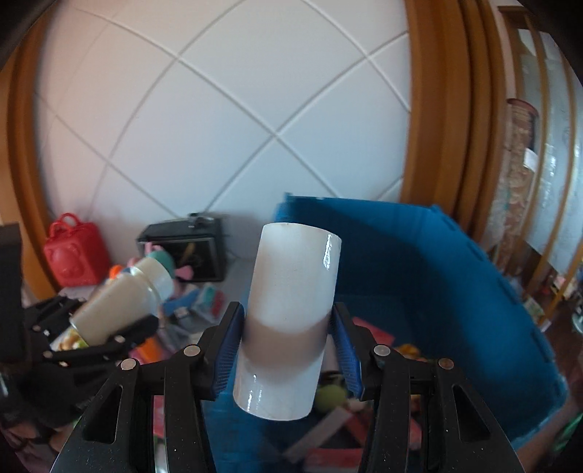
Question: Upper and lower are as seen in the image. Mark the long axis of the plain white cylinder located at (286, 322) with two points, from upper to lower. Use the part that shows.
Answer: (301, 224) and (269, 419)

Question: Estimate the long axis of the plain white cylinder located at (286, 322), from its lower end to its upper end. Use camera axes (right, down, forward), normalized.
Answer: (0.15, -0.96, 0.23)

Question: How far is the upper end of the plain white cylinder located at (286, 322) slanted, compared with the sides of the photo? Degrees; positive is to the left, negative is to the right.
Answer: -9

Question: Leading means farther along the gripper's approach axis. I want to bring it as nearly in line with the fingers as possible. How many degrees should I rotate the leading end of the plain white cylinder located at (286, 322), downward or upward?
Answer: Turn it down by 65 degrees.

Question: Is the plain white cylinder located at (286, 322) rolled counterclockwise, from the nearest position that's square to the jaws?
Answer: No.

